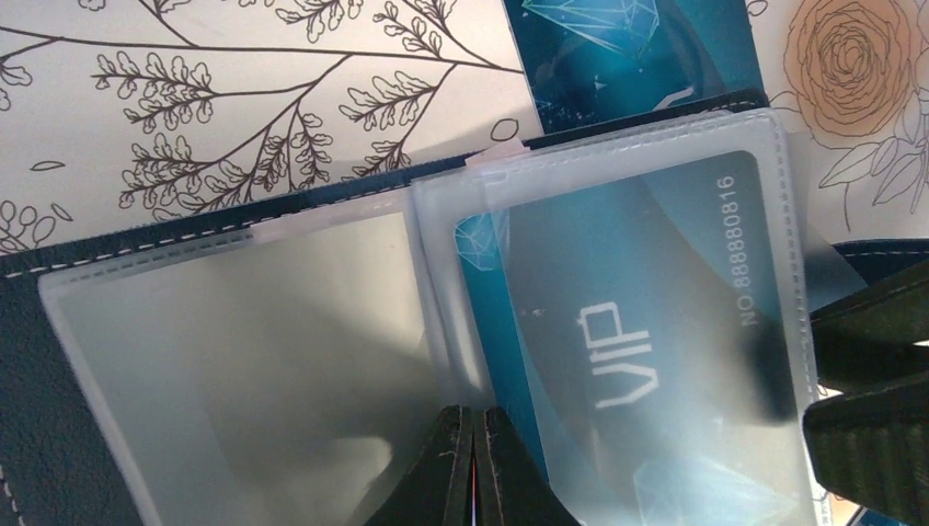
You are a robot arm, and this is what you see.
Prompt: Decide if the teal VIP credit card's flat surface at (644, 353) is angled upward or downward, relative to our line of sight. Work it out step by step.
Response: Normal (right, down, forward): x=-0.09, y=0.18, z=-0.98
Result: down

